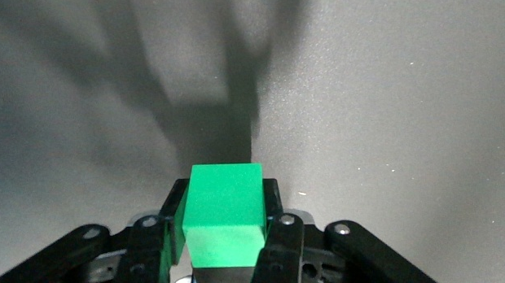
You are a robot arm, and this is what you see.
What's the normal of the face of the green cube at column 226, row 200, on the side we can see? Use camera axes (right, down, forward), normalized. [-0.02, -0.70, -0.72]
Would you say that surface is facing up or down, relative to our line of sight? up
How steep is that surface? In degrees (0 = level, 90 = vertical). 88°
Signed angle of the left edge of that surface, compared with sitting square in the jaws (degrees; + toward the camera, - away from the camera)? -1
